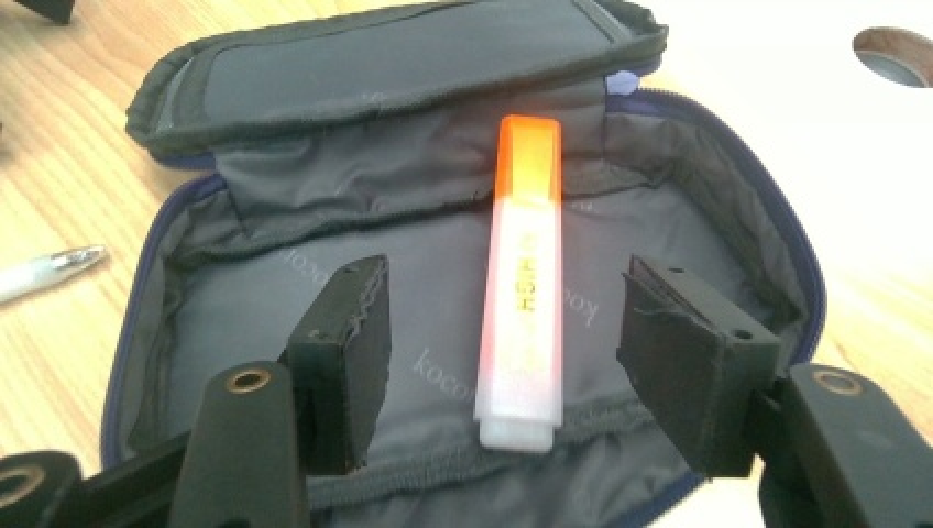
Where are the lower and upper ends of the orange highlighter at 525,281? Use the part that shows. 517,450 and 532,115
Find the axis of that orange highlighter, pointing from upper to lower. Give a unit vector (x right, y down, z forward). [-0.09, 0.89, -0.44]
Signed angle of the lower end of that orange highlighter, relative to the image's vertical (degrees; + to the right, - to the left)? -2
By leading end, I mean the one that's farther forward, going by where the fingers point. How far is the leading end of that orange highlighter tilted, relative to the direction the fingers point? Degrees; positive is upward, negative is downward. 46
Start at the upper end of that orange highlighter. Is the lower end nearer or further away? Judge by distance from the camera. nearer
